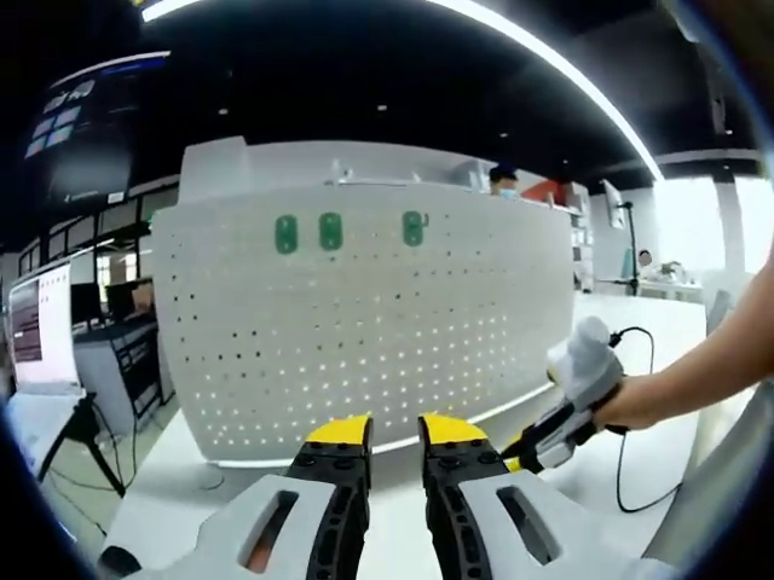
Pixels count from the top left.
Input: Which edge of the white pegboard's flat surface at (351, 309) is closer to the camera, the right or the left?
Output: The left edge.
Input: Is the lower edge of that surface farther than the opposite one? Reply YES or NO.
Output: YES
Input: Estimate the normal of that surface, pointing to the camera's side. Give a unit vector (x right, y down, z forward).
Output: (0.30, 0.08, -0.95)
